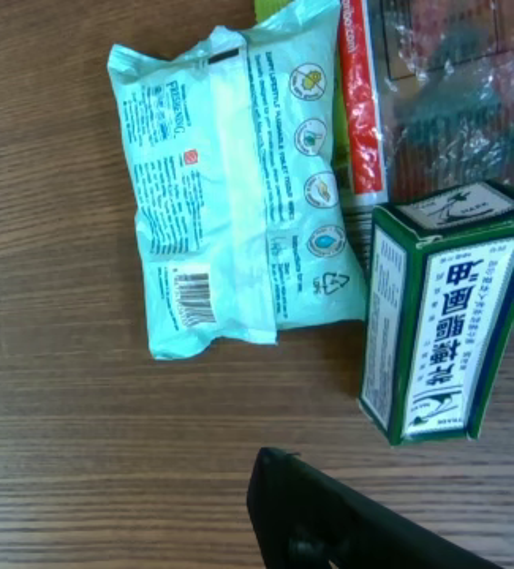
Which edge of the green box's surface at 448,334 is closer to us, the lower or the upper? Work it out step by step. Normal (right, down, forward): x=0.28, y=0.57, z=-0.77
Result: The upper edge
